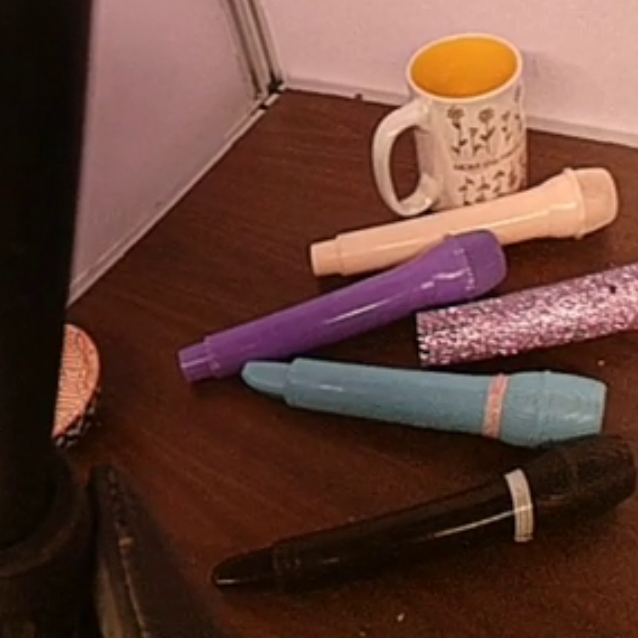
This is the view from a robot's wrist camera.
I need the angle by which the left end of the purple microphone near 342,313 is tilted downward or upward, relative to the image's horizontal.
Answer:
Down by 19°.
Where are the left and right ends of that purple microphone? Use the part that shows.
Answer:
180,365 and 502,251
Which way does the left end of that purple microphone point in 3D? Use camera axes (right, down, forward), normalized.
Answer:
[-0.95, 0.30, 0.01]
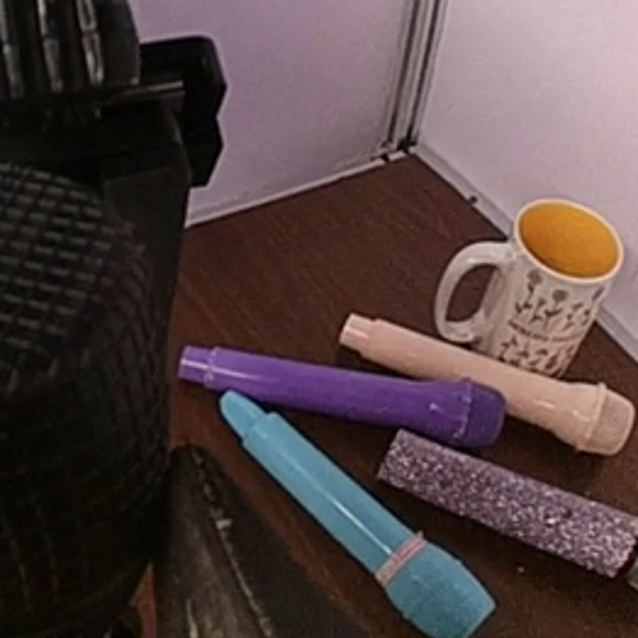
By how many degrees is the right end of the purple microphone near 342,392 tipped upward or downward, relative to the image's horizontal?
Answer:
Down by 10°.
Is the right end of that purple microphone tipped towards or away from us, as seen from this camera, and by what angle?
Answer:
0°.
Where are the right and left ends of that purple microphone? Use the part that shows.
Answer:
505,418 and 180,359
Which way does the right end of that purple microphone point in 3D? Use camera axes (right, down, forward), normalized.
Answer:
[0.98, 0.19, -0.04]
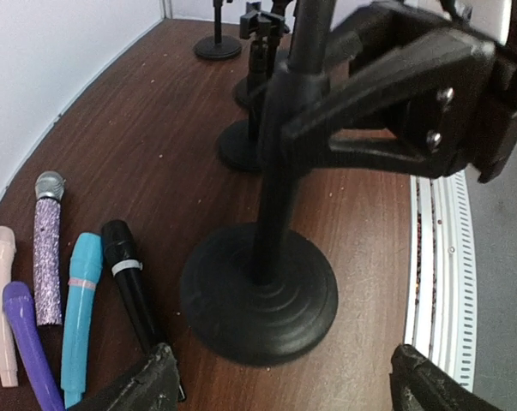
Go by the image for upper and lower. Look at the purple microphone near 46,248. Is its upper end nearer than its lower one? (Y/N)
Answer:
N
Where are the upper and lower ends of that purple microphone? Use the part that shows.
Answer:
50,171 and 51,325
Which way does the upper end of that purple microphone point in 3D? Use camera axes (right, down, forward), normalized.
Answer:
[-0.29, -0.85, 0.43]
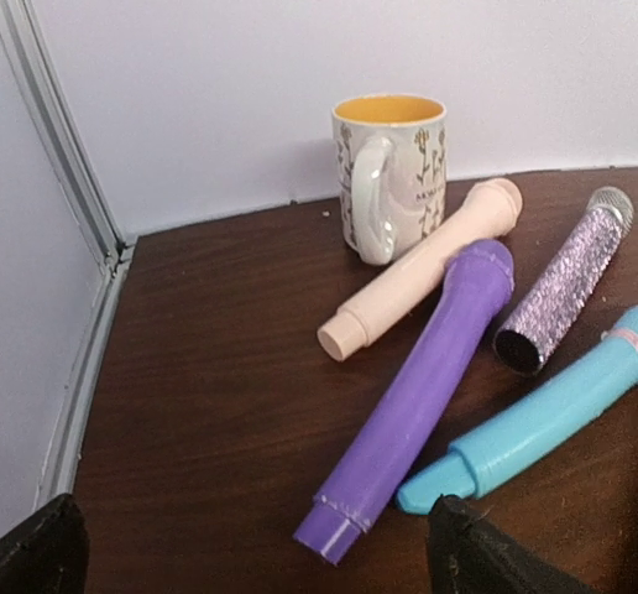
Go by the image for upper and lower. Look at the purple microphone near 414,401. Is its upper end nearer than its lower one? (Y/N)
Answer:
N
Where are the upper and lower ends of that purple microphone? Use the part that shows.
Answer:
498,241 and 311,550
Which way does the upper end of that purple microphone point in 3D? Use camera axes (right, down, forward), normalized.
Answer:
[0.56, -0.63, 0.54]
